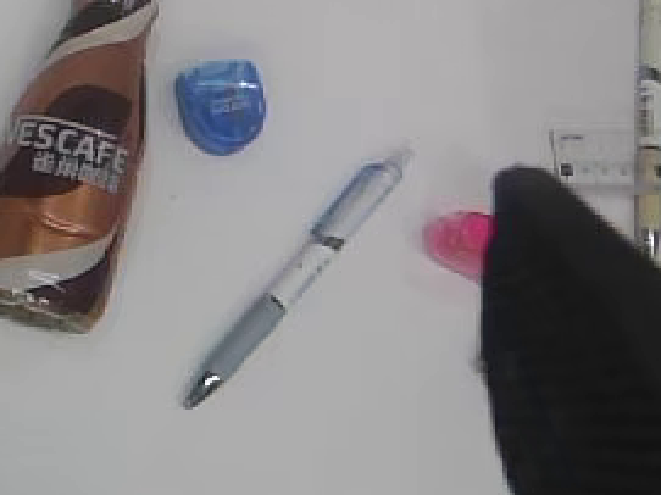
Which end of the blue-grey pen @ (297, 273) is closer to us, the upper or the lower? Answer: Lower
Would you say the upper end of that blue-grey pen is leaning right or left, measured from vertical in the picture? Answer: Right
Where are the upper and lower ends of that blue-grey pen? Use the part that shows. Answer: (402, 145) and (187, 409)
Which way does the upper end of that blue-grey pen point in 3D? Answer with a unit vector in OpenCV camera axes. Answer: [0.61, -0.73, 0.32]
